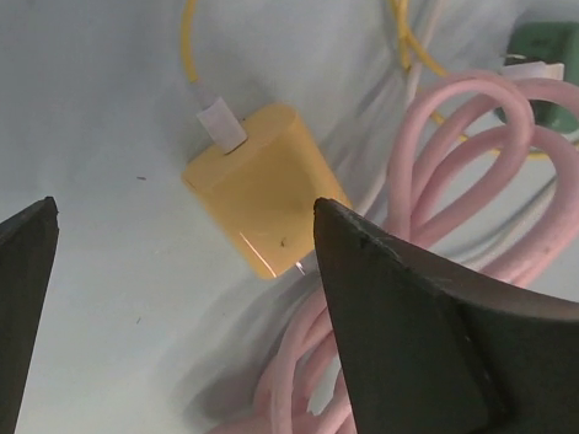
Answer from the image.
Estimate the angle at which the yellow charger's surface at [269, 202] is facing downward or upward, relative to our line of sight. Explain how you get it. Normal (right, down, forward): (0.43, 0.35, -0.83)
Result: Downward by 21 deg
